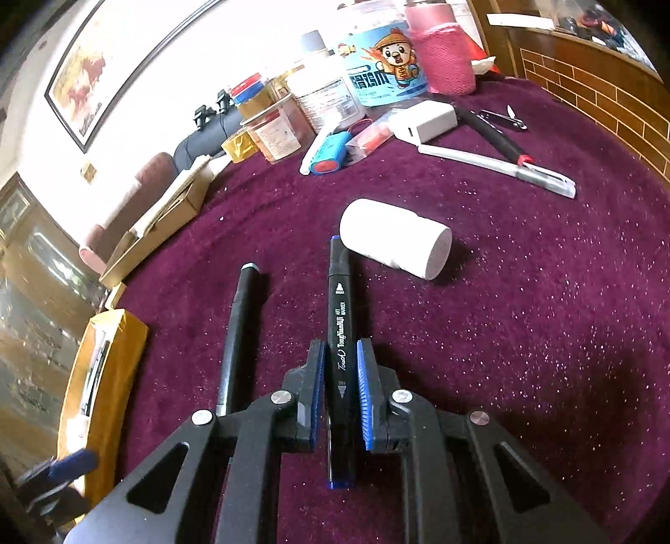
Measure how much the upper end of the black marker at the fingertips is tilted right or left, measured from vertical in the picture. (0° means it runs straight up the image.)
1 deg left.
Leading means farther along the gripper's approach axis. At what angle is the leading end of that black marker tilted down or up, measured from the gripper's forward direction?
39 deg up.
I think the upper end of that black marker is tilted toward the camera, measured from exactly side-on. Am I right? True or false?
False.
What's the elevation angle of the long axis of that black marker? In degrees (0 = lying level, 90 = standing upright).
0 deg.
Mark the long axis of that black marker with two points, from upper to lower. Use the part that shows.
(338,236) and (344,488)
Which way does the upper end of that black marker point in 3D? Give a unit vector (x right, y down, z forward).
x=-0.01, y=-0.78, z=0.63
